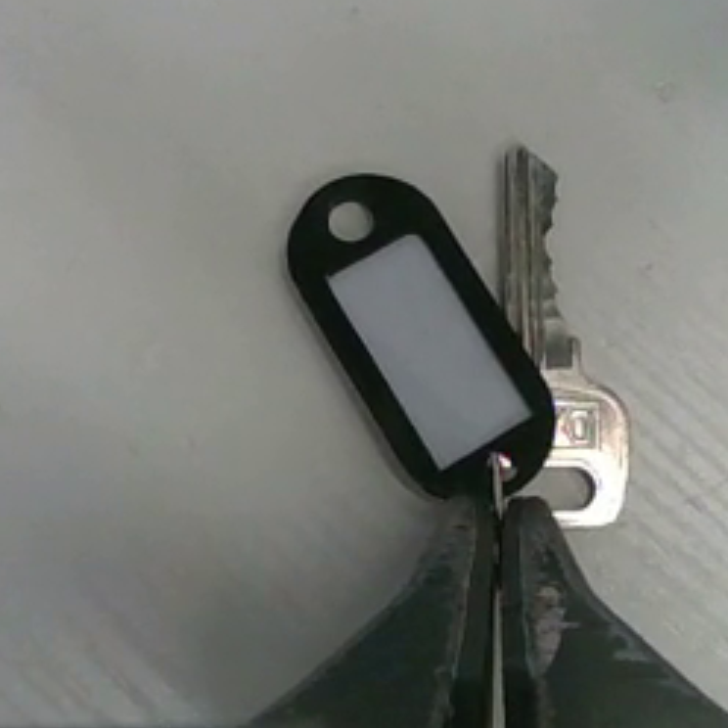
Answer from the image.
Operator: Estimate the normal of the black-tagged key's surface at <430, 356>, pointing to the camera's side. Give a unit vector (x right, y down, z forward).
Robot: x=-0.05, y=-0.20, z=-0.98
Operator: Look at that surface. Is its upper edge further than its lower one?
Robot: yes
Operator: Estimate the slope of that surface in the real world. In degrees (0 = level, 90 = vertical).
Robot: 4 degrees
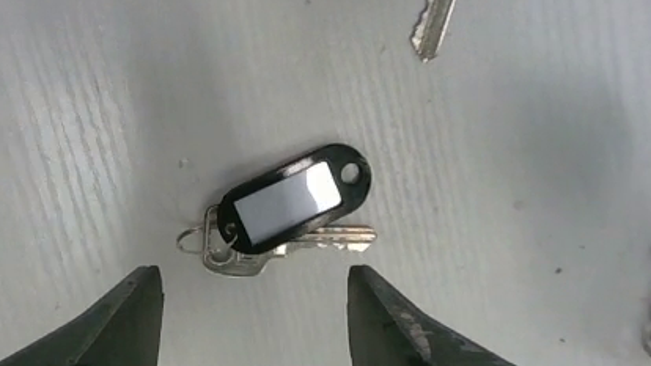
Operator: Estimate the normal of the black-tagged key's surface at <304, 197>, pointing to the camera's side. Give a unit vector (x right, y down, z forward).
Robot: x=0.19, y=0.20, z=-0.96
